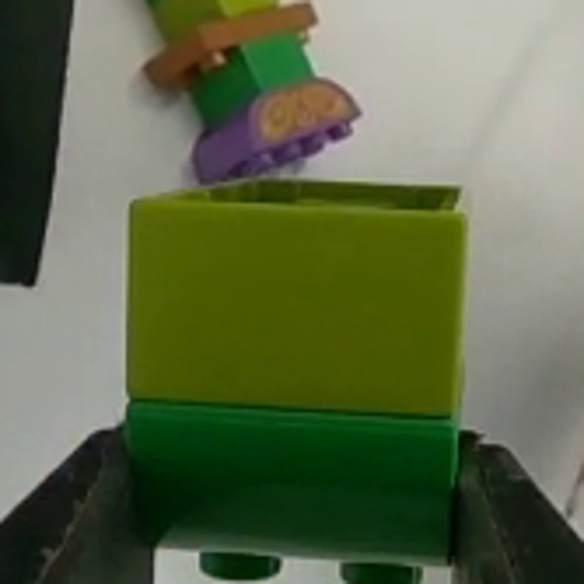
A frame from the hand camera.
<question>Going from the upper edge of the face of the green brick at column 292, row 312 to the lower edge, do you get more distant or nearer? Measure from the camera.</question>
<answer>More distant</answer>
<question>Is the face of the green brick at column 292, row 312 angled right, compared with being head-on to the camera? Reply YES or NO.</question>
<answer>NO</answer>
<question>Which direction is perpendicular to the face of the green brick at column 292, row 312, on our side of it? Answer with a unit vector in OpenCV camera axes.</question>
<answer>x=-0.18, y=0.17, z=-0.97</answer>
